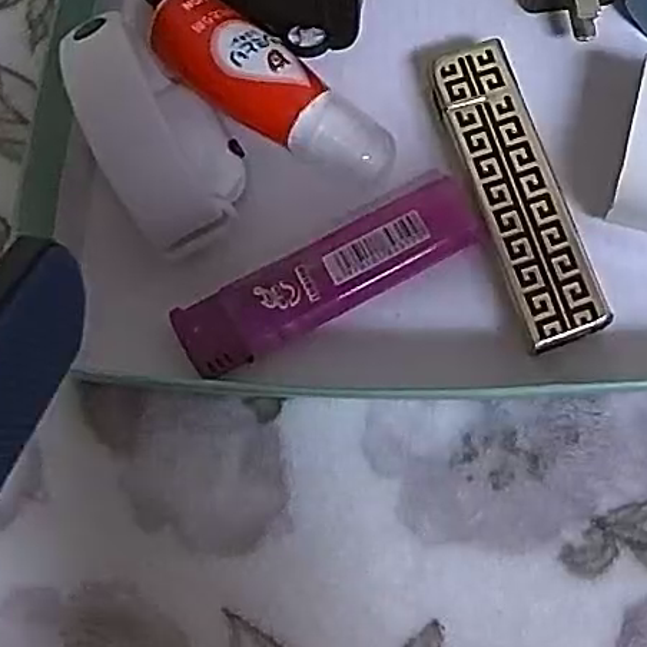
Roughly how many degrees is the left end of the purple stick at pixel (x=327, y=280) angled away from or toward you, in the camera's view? 2° away from me
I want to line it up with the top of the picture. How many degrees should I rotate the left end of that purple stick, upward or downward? Turn it 29° upward
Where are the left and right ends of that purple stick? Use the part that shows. (x=184, y=356) and (x=469, y=198)
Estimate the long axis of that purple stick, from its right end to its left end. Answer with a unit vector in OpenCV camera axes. [-0.87, 0.50, 0.07]
